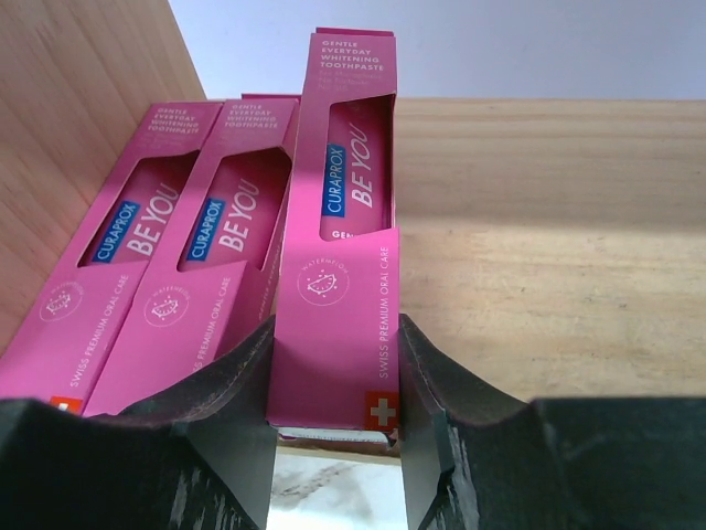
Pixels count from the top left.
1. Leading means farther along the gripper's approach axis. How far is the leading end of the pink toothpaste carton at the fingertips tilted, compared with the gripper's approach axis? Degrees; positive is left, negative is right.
-2
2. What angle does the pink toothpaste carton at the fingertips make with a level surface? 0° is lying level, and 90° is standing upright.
5°
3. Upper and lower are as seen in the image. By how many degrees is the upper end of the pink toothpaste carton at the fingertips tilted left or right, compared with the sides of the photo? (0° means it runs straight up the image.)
Right by 3°
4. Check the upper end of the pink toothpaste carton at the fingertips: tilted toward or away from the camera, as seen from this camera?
Away from the camera
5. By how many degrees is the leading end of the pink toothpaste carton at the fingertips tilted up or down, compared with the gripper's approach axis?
Up by 11°
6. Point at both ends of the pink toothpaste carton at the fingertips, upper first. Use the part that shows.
(x=348, y=29) and (x=330, y=438)
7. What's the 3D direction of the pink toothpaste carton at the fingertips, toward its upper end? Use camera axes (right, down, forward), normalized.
[0.02, -0.87, 0.48]
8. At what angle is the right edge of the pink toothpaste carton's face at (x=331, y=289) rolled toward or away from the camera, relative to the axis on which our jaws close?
Away from the camera by 1°
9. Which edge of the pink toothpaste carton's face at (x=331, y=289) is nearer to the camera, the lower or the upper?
The lower edge
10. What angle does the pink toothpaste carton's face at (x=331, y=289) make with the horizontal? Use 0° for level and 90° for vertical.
9°
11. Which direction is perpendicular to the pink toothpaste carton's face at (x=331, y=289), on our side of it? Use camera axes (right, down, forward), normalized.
[0.01, -0.46, -0.89]
